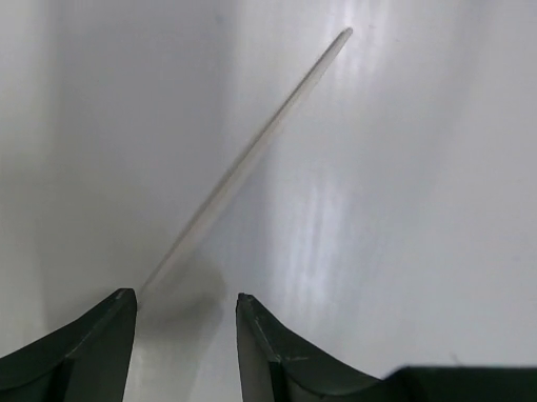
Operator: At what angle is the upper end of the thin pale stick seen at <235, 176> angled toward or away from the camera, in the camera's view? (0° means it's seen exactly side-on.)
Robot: away from the camera by 7°
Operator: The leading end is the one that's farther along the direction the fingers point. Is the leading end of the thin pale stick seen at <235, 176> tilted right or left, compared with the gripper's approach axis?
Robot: right
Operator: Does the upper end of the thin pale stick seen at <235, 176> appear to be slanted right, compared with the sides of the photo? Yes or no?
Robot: yes
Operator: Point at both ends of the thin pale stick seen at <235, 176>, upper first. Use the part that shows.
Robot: <349, 27> and <138, 305>
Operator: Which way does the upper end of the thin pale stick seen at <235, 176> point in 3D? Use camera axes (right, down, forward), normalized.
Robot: [0.60, -0.79, 0.11]
